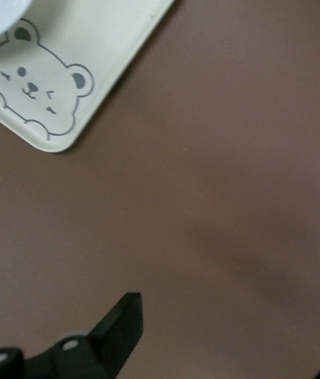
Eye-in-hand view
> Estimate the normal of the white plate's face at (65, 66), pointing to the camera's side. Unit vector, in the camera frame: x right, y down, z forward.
(-0.28, 0.28, -0.92)
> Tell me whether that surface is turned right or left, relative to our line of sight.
left
